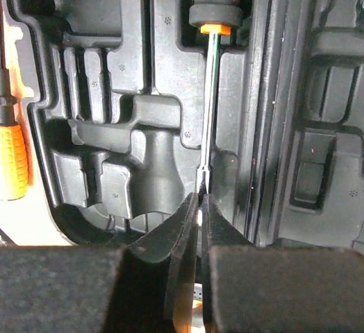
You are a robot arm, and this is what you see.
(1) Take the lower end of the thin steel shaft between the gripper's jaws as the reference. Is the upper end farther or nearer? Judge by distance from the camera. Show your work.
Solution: Ends: upper <215, 32>; lower <202, 194>
Axis, lower to upper (right, down, forward): (0.05, -0.94, -0.33)
Result: nearer
